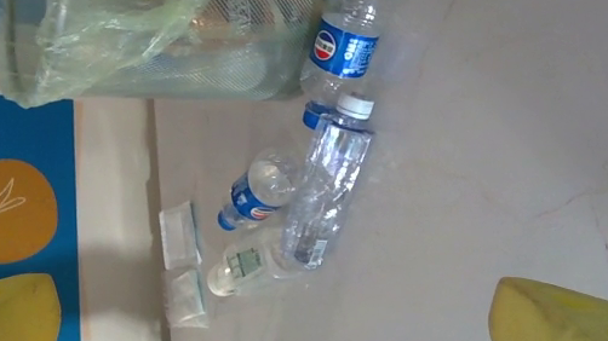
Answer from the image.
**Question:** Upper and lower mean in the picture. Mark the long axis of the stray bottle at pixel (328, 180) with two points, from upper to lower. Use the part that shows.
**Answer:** (360, 96) and (295, 264)

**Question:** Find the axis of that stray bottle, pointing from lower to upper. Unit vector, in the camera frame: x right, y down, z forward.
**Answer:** [0.33, -0.89, -0.30]

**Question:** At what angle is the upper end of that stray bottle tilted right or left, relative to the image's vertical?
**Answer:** right by 21 degrees

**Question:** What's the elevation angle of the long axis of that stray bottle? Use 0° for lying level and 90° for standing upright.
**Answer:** 3 degrees

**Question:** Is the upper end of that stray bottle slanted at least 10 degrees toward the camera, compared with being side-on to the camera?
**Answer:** yes

